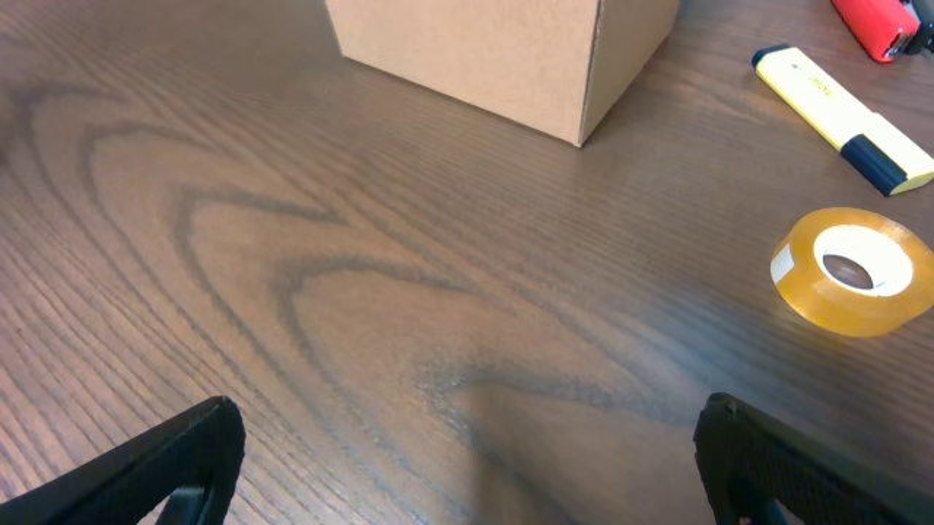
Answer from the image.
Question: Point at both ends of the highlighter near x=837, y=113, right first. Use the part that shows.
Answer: x=920, y=186 and x=762, y=47

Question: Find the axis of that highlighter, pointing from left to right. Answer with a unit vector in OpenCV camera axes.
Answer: [0.26, 0.80, -0.55]

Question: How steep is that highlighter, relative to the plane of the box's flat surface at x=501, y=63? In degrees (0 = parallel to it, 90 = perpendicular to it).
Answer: 39°

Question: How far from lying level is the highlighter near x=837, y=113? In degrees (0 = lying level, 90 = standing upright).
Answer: 0°

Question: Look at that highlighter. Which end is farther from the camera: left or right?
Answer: left

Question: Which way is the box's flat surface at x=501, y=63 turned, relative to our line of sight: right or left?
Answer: left

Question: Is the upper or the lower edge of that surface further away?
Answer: lower

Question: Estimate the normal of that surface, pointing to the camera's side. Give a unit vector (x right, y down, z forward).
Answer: [-0.58, 0.71, -0.40]

